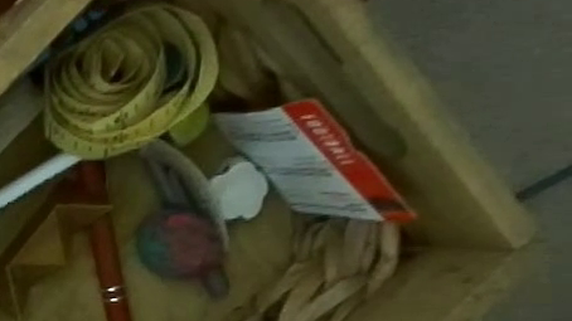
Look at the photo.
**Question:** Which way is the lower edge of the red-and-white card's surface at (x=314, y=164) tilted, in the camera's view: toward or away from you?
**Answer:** Away from me.

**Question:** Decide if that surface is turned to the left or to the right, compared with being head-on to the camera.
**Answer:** To the left.

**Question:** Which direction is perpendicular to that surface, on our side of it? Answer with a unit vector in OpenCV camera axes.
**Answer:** x=-0.61, y=0.71, z=-0.34

